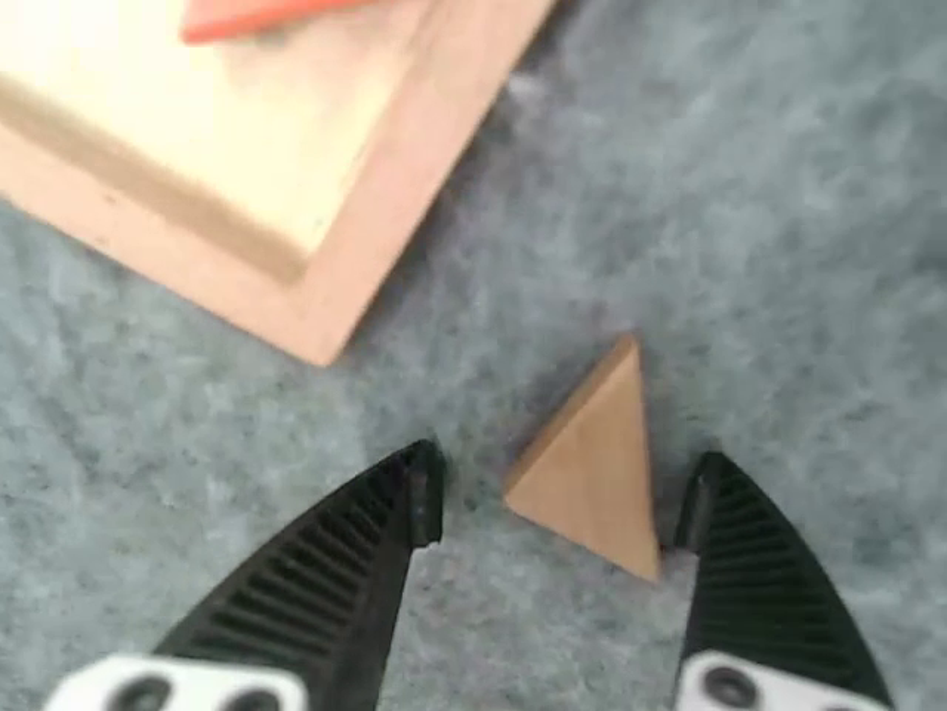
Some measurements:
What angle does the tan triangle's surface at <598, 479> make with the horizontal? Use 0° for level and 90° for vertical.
2 deg

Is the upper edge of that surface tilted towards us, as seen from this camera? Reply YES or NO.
YES

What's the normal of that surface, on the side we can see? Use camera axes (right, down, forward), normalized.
[-0.03, 0.43, -0.90]

